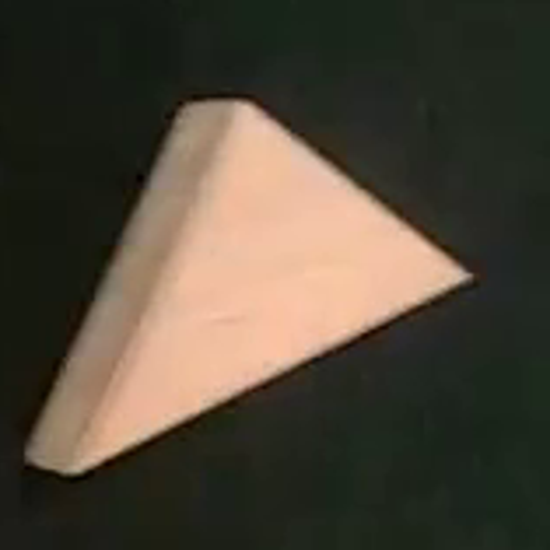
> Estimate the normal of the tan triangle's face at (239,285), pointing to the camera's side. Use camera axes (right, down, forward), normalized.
x=0.67, y=0.09, z=-0.74
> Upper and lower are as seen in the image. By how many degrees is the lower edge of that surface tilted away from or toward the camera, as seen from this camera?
Away by 7 degrees
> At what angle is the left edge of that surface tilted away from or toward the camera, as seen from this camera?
Toward by 41 degrees
